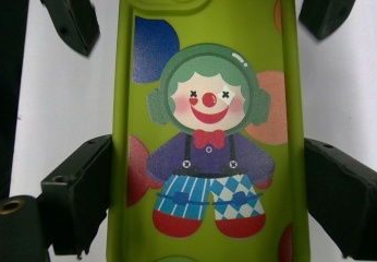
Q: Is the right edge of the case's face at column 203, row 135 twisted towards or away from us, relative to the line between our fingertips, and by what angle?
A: 2° towards
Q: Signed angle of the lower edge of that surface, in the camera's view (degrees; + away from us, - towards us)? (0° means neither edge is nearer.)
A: -7
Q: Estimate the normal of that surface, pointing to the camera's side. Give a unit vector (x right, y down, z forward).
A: [0.01, -0.15, -0.99]
